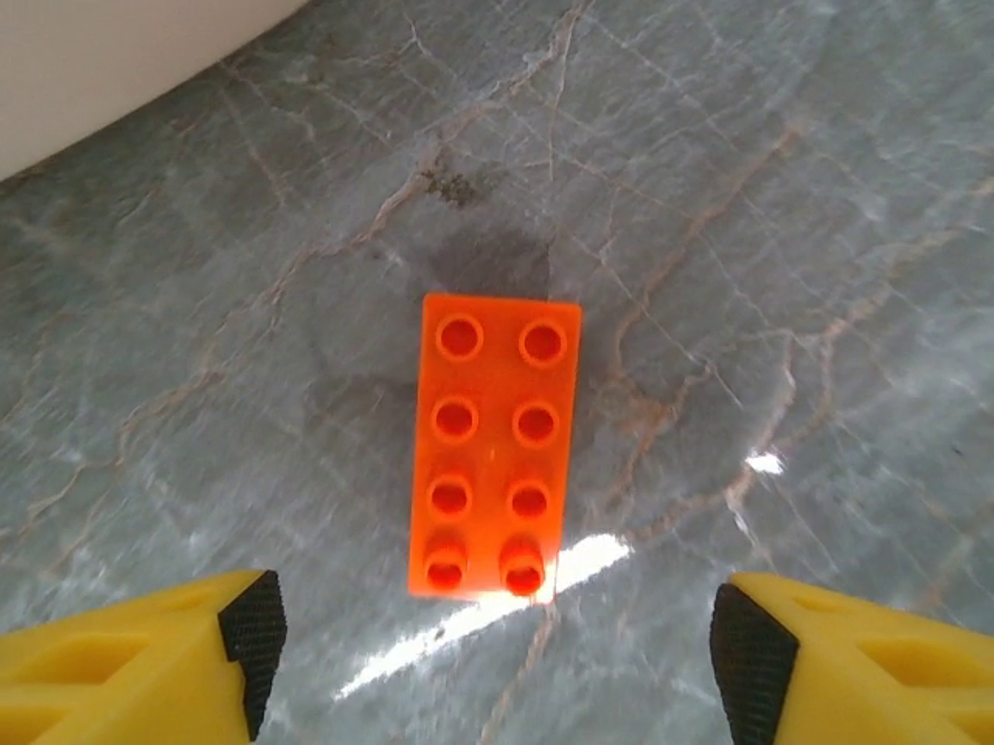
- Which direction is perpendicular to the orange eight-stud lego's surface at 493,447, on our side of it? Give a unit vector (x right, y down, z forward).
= x=0.01, y=0.15, z=-0.99
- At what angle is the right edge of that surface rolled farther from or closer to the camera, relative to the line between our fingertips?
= 1° farther
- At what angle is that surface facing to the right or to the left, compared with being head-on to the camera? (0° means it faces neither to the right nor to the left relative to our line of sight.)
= 0°
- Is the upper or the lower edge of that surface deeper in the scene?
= lower
